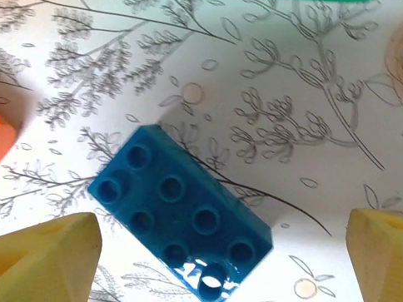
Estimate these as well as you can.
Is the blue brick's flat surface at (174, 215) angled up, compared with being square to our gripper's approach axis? Yes.
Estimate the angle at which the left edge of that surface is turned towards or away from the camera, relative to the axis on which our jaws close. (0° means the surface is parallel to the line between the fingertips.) Away by 5 degrees.
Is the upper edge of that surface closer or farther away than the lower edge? Closer.
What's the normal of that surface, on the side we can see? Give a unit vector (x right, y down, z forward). x=-0.15, y=0.14, z=-0.98
